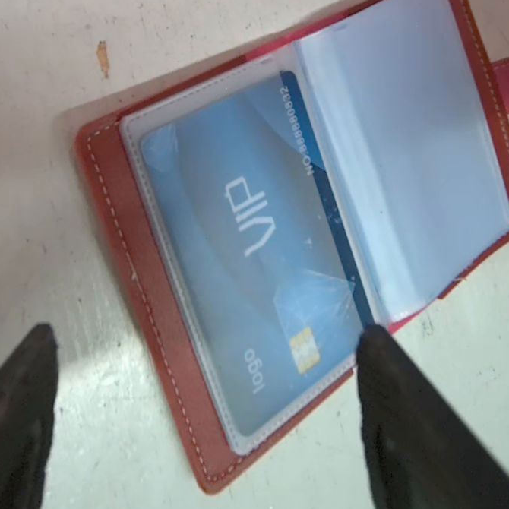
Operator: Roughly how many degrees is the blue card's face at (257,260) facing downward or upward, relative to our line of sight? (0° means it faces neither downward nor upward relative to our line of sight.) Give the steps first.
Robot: Normal (right, down, forward): [0.48, 0.23, -0.85]
Result: 16° downward.
